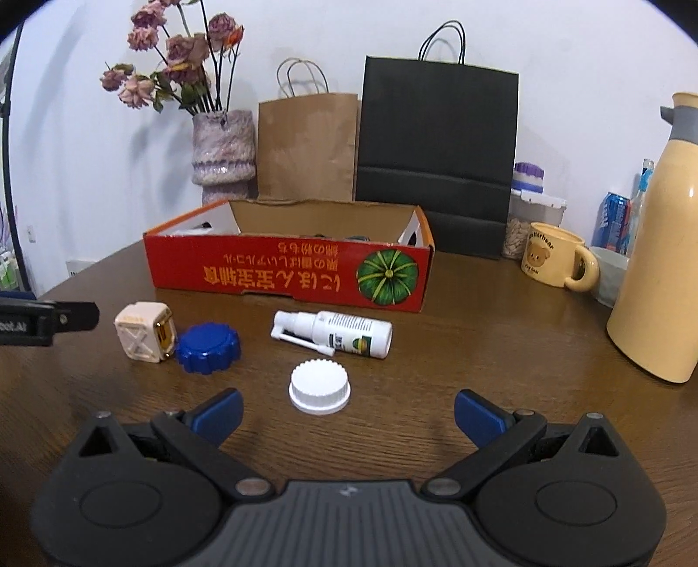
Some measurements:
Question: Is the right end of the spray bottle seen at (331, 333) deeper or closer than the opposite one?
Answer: closer

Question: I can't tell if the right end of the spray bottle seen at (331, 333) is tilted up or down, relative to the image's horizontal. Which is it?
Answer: down

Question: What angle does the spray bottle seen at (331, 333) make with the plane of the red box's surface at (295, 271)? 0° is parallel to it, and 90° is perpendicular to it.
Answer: 11 degrees

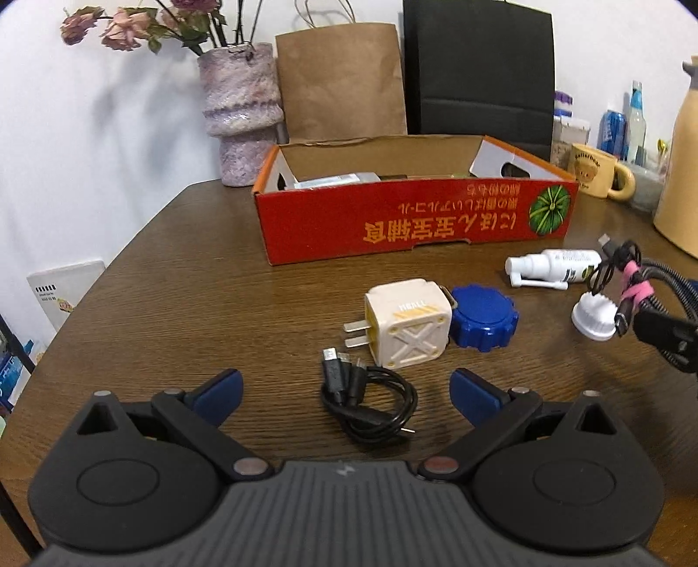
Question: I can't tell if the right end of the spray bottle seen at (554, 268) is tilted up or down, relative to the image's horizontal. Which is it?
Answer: up

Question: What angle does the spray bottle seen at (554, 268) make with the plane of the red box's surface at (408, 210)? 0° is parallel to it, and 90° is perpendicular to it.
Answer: 8 degrees

